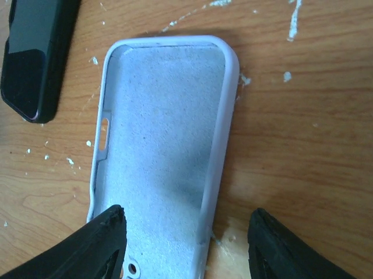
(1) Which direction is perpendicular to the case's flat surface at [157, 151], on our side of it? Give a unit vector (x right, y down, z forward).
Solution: x=-0.50, y=0.03, z=-0.86
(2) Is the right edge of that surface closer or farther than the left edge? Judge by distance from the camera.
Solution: Closer
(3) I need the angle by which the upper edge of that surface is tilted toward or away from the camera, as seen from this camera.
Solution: 5 deg toward
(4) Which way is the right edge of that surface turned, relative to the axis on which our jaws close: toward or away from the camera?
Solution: Toward
